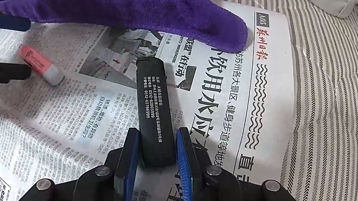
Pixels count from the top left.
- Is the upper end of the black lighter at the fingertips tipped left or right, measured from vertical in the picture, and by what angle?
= 7° left
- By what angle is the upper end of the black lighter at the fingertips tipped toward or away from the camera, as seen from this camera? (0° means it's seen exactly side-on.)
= 26° away
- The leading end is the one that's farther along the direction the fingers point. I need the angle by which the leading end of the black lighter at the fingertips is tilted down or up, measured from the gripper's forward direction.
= 43° up
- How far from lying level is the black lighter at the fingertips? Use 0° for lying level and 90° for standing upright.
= 2°
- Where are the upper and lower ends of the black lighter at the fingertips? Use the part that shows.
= (148, 56) and (161, 168)
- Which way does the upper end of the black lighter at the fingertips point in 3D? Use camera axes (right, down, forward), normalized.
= (-0.17, -0.88, 0.44)
